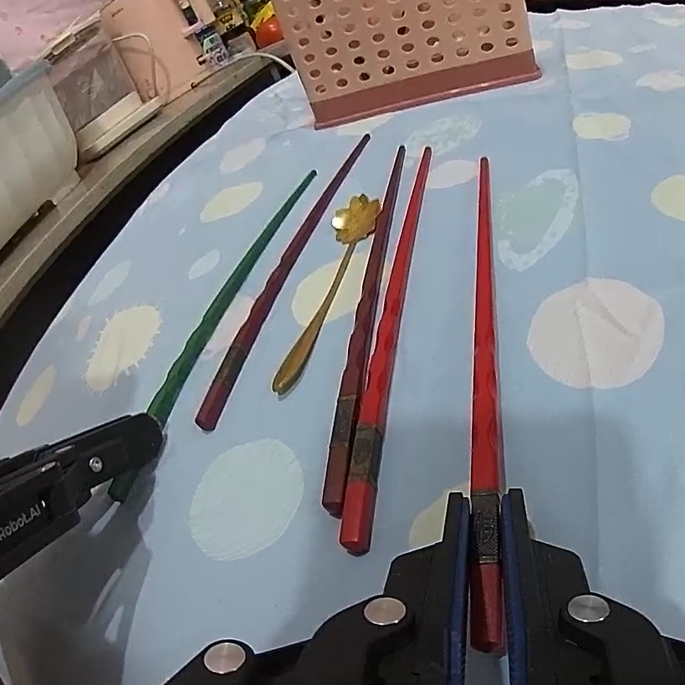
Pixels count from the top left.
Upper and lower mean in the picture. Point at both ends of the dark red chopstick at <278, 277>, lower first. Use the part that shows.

<201, 428> and <369, 134>

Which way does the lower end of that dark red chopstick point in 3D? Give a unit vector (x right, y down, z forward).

x=-0.28, y=0.73, z=-0.62

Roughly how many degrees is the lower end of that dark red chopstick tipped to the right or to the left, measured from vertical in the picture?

30 degrees left

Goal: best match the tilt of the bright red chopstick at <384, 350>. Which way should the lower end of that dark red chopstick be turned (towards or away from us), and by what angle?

Turn it 5 degrees towards us

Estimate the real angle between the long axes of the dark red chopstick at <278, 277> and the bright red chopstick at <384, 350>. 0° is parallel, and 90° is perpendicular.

6 degrees

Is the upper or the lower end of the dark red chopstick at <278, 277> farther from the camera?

Upper

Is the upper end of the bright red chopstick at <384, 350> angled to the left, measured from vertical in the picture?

No

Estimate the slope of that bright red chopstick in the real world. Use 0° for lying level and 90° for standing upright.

1 degree

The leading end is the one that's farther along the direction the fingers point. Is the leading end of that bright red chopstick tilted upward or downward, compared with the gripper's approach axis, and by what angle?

35 degrees up

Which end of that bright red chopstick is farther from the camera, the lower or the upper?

Upper

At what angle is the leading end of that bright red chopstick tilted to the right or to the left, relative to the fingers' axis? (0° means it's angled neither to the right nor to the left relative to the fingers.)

0 degrees

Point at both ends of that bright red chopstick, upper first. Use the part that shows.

<428, 148> and <351, 554>

